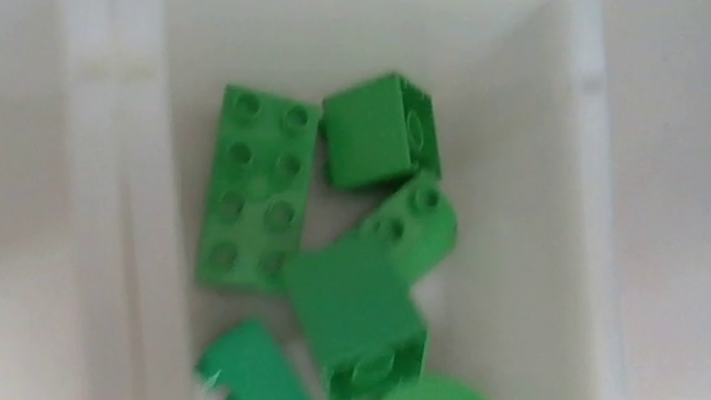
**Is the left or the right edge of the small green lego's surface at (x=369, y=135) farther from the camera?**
the left edge

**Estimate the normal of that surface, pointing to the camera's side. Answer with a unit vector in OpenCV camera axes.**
x=-0.43, y=-0.07, z=-0.90

